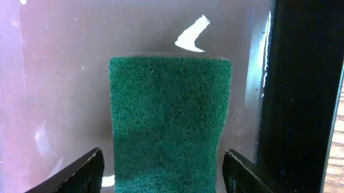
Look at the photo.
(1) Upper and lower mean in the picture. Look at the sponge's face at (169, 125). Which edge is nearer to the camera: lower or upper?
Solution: The upper edge
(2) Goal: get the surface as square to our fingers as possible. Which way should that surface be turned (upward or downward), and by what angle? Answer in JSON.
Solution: {"turn": "down", "degrees": 18}
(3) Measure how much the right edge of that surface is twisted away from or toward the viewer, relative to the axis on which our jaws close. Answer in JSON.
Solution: {"direction": "toward", "degrees": 1}
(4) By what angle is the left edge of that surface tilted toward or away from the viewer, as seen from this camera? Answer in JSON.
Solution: {"direction": "toward", "degrees": 1}
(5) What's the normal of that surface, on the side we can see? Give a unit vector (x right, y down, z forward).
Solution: [0.03, 0.15, -0.99]
